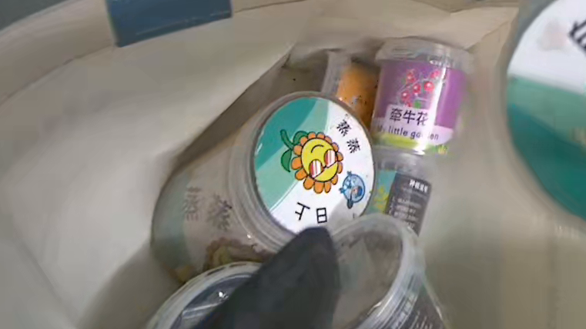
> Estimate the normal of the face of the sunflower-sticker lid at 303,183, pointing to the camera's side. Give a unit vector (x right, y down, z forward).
[0.14, -0.09, -0.99]
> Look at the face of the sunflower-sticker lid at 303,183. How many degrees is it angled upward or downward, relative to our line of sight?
4° up
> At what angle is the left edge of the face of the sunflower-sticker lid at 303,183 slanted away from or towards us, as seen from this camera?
9° towards
